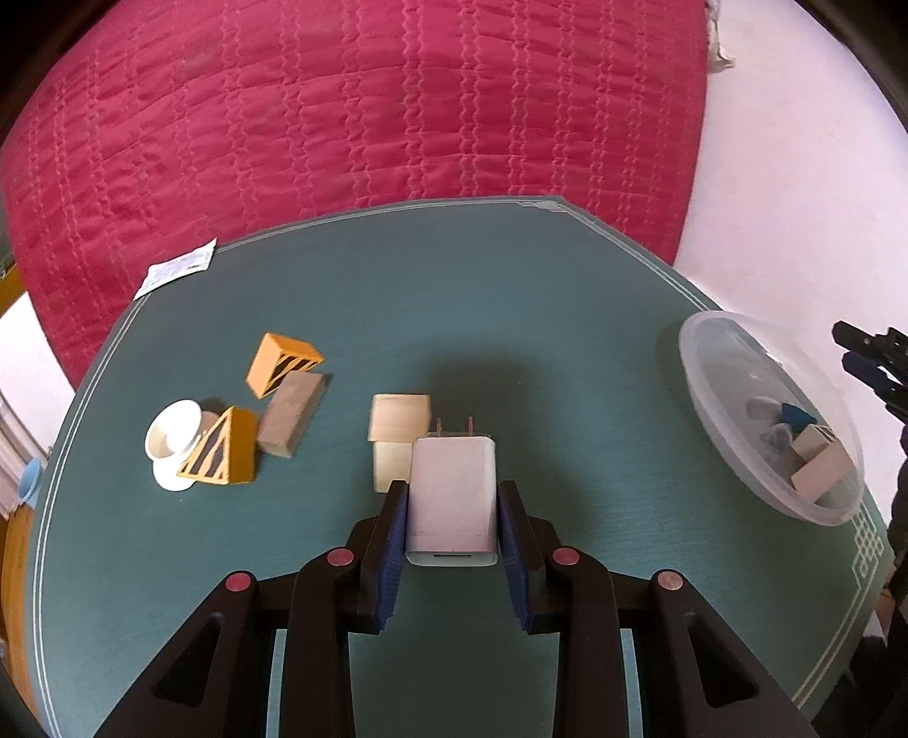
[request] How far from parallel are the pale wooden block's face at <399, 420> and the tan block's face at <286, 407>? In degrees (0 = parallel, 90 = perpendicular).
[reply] 14 degrees.
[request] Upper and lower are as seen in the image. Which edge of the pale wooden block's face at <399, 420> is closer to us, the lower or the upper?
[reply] Lower.
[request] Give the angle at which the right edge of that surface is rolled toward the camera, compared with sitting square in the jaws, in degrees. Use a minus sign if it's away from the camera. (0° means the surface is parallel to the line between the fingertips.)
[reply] 0
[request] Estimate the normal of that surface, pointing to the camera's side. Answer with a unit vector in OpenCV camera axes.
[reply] (0.00, -0.54, -0.84)
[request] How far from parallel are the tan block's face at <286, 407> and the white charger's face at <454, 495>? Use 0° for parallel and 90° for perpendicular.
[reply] 10 degrees.
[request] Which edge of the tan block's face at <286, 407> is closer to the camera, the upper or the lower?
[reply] Lower.
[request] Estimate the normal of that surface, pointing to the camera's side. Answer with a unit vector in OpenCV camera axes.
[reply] (0.06, -0.72, -0.69)
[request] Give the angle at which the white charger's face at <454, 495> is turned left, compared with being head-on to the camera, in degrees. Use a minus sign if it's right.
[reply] 2
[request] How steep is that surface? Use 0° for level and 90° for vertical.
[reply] 10 degrees.
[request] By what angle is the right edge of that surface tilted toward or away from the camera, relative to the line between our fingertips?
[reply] 3 degrees toward.
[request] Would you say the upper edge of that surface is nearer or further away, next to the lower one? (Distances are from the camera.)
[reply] Further away.
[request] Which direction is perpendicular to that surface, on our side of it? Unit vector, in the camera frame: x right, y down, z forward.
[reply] (-0.04, -0.61, -0.79)
